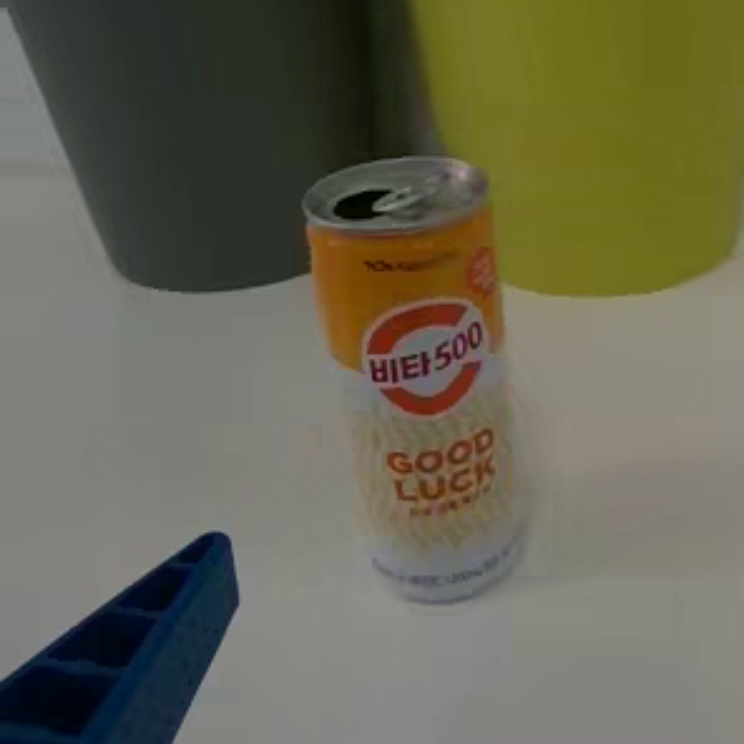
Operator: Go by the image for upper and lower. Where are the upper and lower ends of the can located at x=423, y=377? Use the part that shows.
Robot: x=388, y=161 and x=460, y=599
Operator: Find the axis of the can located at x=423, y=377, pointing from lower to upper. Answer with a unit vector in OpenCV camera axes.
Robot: (-0.17, -0.86, -0.49)
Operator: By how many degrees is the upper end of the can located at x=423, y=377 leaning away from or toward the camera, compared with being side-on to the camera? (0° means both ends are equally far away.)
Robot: 32° toward the camera
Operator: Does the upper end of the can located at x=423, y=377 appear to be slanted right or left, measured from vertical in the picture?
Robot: left
